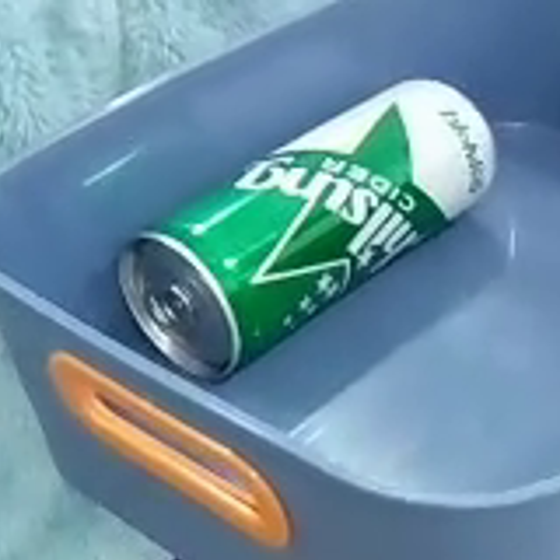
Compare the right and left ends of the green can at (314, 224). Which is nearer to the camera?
Left

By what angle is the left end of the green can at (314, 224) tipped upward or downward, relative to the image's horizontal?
Down by 36 deg

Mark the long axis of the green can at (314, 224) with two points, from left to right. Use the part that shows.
(154, 344) and (479, 111)

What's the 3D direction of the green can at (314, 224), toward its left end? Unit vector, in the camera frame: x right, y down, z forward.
[-0.69, 0.53, -0.50]

